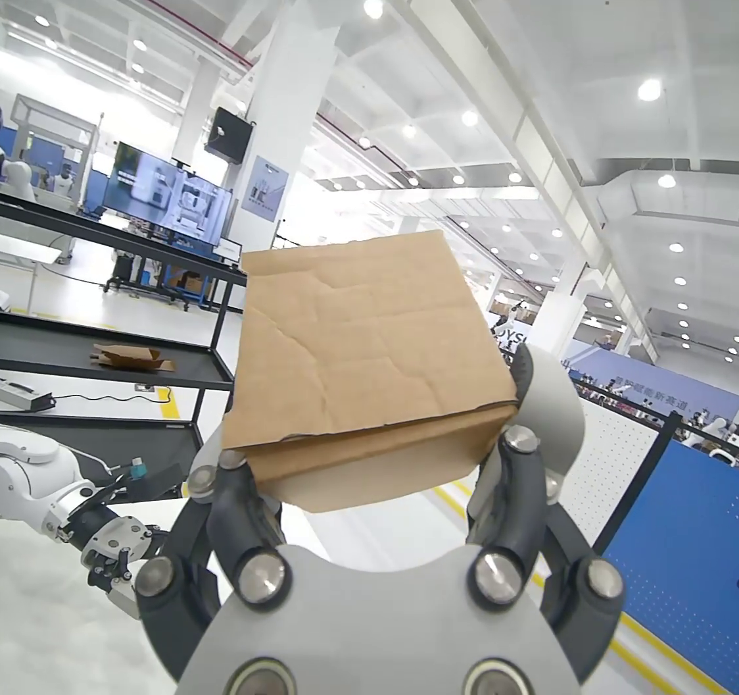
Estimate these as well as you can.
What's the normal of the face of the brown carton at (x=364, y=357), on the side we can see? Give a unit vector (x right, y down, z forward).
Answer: x=-0.07, y=-0.54, z=-0.84
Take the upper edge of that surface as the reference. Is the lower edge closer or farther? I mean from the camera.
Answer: closer
